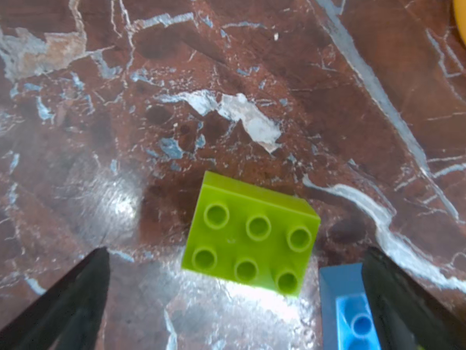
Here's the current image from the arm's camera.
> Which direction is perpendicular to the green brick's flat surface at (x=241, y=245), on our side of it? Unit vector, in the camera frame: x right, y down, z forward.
(0.04, 0.25, -0.97)
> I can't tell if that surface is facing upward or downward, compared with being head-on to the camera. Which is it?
Down.
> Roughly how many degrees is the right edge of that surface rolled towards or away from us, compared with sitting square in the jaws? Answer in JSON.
{"direction": "away", "degrees": 2}
